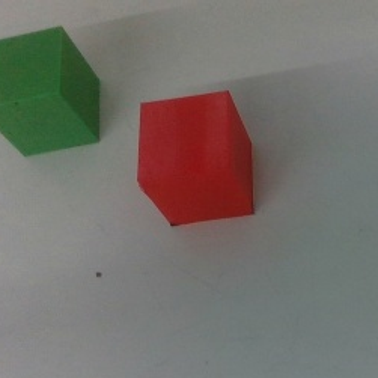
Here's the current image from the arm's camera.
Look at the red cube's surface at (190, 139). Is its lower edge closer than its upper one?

Yes.

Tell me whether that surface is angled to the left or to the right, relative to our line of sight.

To the left.

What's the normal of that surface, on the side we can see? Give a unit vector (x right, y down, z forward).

(-0.34, -0.50, -0.80)

